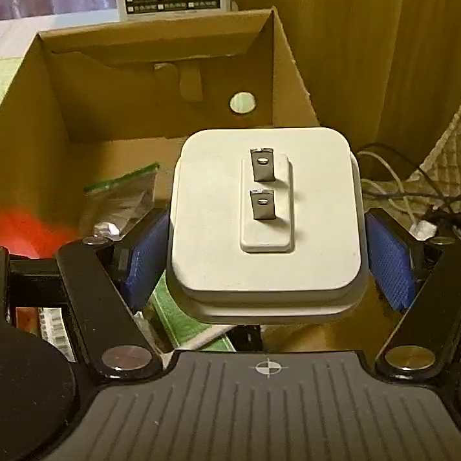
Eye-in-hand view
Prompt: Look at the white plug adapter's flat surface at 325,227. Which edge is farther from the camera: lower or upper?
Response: Upper.

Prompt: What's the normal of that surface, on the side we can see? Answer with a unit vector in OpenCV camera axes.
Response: x=-0.09, y=-0.39, z=-0.91

